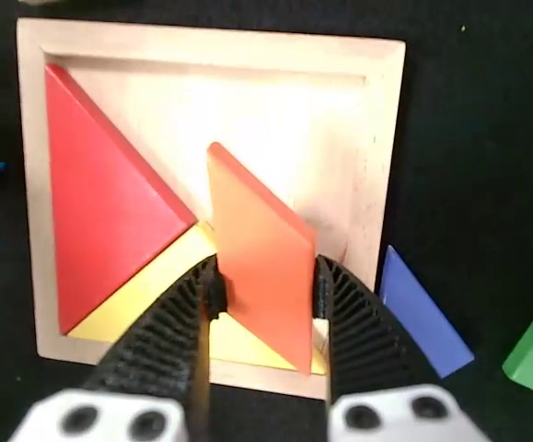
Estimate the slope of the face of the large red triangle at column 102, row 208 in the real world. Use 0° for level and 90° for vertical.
2°
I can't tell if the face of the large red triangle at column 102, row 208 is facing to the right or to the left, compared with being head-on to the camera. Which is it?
left
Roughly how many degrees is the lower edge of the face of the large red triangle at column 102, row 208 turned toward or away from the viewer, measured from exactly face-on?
13° away
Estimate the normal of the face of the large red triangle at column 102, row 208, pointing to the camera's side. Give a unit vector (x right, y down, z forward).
x=-0.20, y=0.22, z=-0.96
